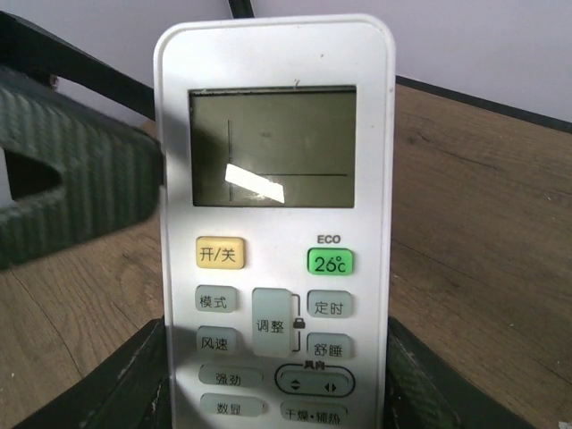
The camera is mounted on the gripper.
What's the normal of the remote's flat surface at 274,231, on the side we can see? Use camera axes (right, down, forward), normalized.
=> x=-0.12, y=0.09, z=-0.99
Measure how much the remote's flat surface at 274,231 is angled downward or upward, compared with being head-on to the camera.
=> down by 8°
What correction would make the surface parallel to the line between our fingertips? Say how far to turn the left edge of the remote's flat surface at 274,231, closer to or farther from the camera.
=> turn it closer to the camera by 6°
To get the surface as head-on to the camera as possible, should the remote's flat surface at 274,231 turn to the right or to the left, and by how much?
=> turn it right by 9°
